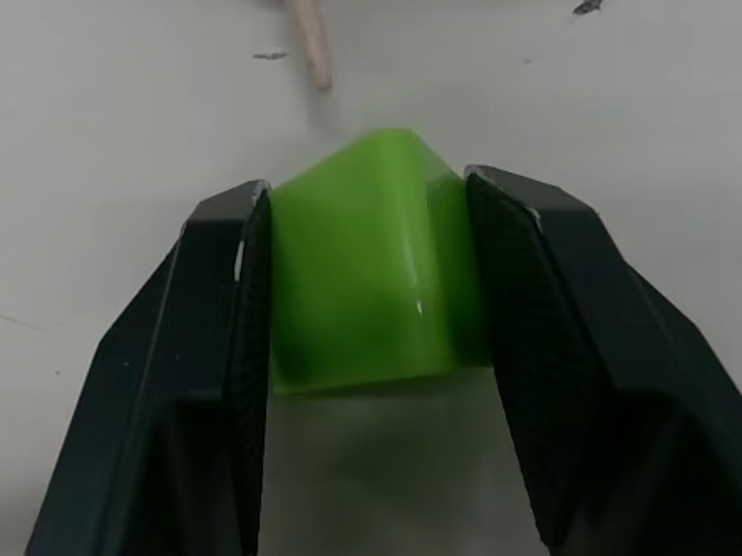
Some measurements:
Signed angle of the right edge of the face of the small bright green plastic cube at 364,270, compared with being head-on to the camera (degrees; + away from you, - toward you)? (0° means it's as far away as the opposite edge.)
-29
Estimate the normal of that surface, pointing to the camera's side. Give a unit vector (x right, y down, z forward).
[-0.47, -0.08, -0.88]
